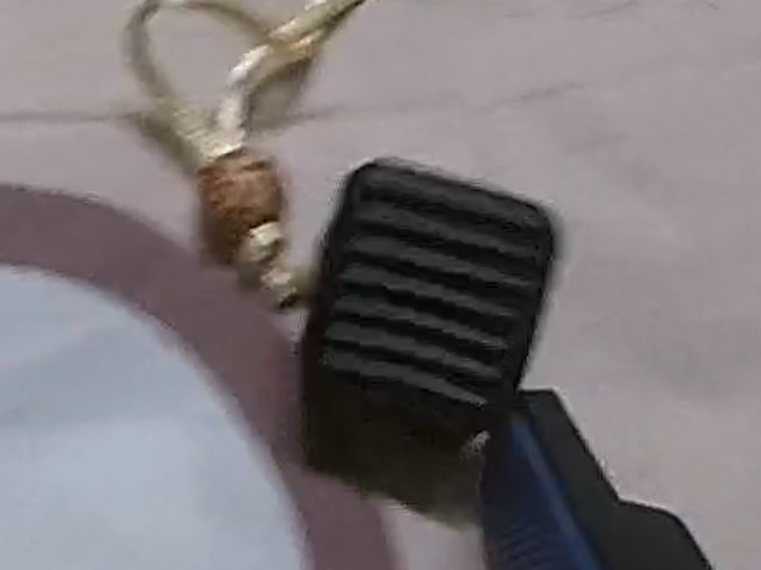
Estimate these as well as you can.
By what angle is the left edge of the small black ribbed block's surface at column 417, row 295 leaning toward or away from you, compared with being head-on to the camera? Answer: Toward me by 3 degrees
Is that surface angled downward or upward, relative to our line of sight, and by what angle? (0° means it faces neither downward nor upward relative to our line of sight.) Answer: 0 degrees
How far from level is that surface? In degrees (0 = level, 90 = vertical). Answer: 24 degrees
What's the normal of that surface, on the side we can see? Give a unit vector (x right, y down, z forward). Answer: x=0.01, y=0.00, z=-1.00
